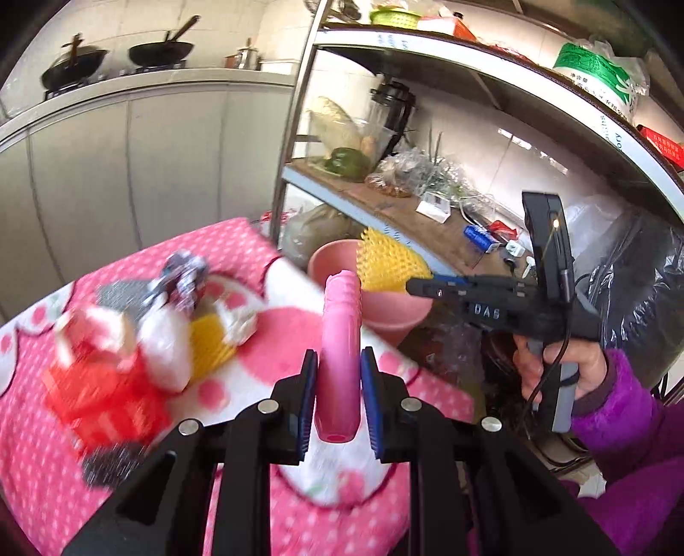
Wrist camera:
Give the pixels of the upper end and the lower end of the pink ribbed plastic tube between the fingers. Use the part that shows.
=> [345, 270] and [336, 442]
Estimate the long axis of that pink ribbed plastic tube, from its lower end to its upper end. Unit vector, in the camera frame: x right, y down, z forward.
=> (0.04, -0.64, 0.77)
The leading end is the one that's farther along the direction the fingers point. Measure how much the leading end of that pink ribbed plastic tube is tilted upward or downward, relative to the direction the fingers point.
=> 27° up
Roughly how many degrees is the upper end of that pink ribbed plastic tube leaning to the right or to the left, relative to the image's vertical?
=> 3° right
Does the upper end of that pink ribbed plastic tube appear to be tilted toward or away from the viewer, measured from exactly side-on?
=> Away
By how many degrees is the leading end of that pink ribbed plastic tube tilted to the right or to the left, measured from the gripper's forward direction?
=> 3° right
